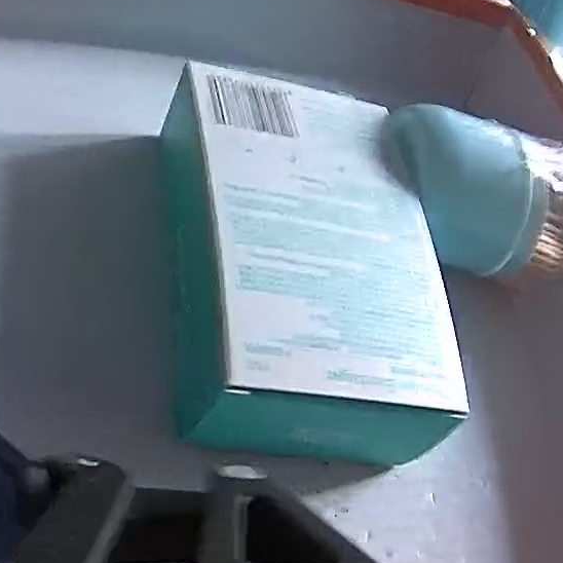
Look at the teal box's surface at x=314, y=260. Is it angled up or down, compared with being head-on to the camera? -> up
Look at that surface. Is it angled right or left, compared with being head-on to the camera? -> right
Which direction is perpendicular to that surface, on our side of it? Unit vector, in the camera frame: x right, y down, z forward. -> (0.41, -0.55, -0.73)
